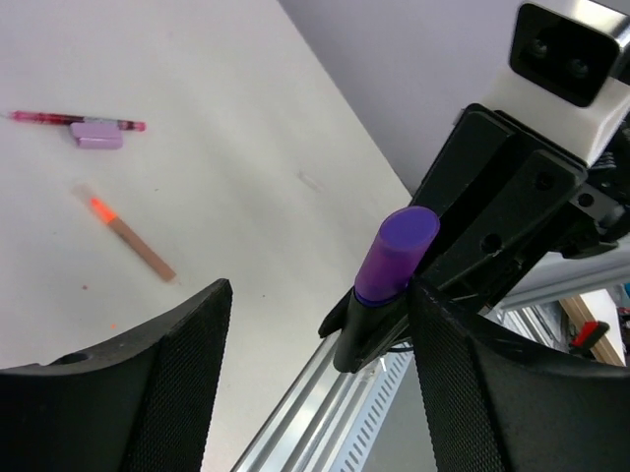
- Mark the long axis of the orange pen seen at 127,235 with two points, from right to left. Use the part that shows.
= 172,278 and 77,187
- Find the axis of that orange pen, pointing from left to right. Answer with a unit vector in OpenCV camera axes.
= [0.66, 0.72, 0.21]
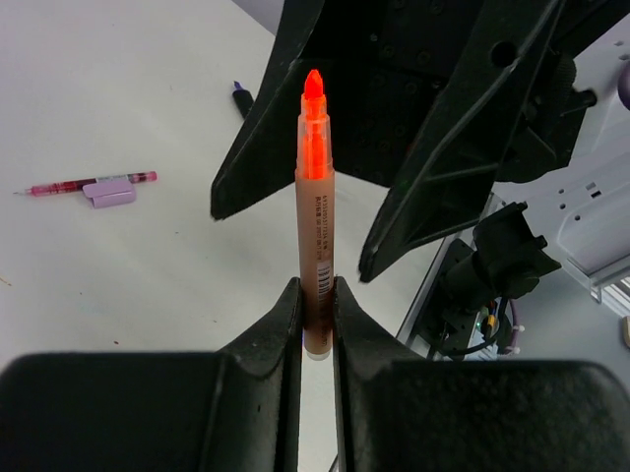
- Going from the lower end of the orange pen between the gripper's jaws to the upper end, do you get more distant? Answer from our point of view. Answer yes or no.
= No
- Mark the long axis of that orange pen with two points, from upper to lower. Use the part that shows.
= 312,70 and 319,359
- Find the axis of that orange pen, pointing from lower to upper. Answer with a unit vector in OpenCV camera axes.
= [-0.02, -0.84, -0.54]
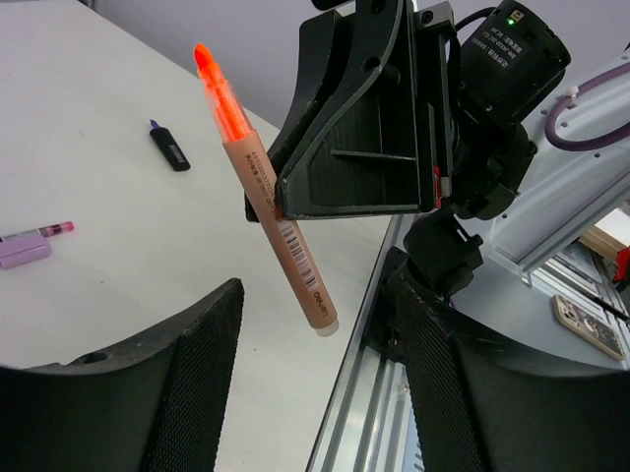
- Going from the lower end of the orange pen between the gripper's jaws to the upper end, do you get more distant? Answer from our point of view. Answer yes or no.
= No
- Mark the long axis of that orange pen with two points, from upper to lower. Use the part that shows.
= 196,45 and 328,334
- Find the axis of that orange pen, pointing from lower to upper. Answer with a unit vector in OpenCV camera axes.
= [-0.35, -0.84, -0.42]
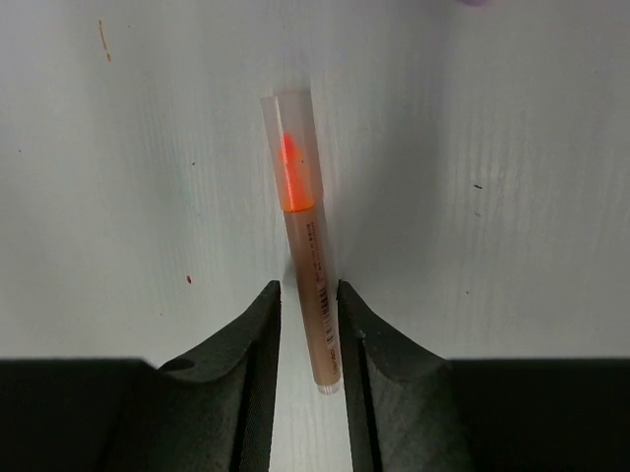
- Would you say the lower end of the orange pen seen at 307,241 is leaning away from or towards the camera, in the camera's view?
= Away
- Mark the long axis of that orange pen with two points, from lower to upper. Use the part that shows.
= 333,392 and 282,90
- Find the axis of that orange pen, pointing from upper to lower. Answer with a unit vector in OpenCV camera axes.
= [0.15, 0.95, 0.28]
